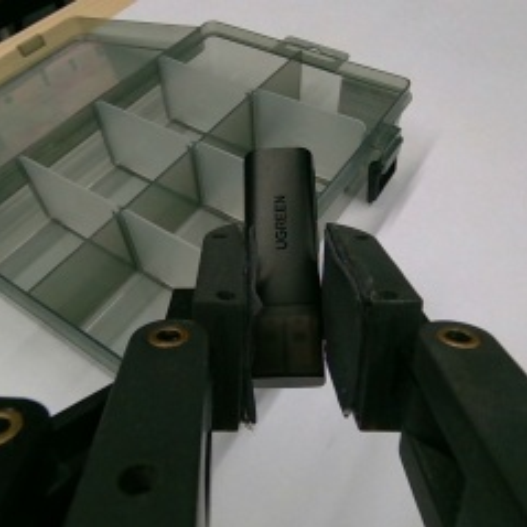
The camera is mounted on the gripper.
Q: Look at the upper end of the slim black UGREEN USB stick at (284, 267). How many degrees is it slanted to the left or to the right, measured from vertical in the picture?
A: 3° left
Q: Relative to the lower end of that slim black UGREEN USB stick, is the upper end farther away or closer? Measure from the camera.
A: Farther away
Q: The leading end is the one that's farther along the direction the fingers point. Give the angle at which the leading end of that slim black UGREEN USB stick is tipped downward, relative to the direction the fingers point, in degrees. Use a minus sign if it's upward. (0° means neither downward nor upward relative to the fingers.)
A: -51
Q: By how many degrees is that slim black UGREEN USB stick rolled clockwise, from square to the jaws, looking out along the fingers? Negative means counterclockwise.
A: -2
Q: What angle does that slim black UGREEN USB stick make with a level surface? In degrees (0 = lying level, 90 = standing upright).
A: 16°
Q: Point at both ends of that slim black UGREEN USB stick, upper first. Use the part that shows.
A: (278, 149) and (289, 386)
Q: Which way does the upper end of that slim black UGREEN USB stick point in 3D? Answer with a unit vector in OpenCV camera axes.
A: x=-0.03, y=-0.93, z=0.36
